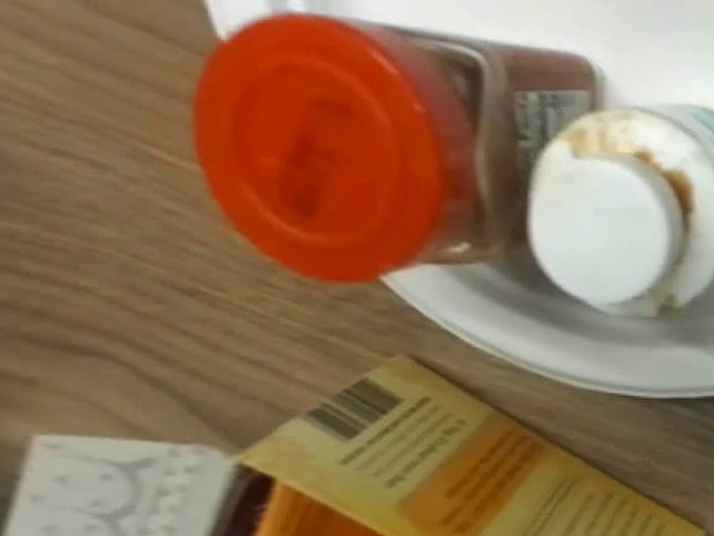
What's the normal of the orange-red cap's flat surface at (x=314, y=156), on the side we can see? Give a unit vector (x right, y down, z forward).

[-0.48, 0.21, -0.85]

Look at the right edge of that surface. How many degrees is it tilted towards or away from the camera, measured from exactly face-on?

towards by 31°

